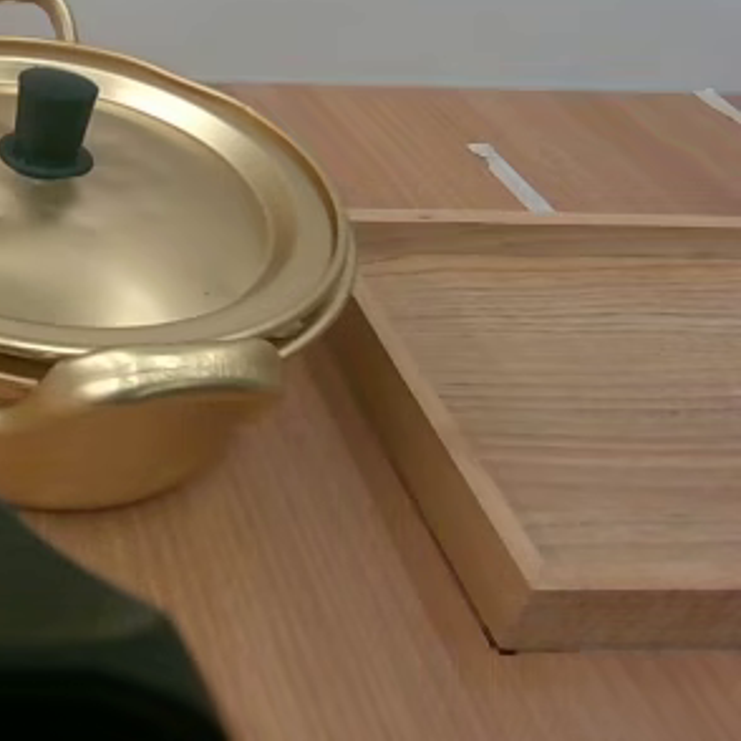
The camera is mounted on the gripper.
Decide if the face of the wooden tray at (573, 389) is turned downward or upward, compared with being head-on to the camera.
Up.
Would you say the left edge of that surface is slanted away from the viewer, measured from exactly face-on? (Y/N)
N
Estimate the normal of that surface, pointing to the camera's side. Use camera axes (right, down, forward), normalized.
[0.29, -0.72, -0.63]
